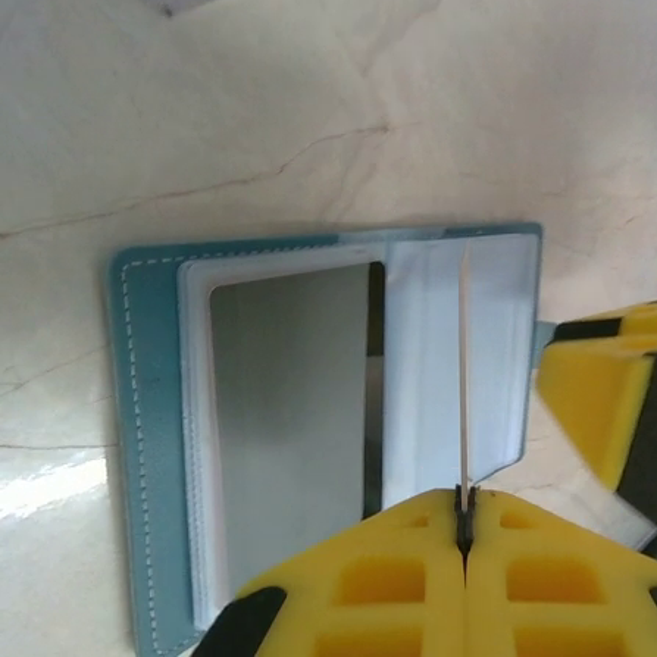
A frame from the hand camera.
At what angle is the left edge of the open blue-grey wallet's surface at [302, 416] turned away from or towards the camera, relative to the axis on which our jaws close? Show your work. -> Normal (right, down, forward): [0.61, 0.21, -0.76]
Line between the fingertips: [0.97, 0.00, -0.23]
Result: 50° towards the camera
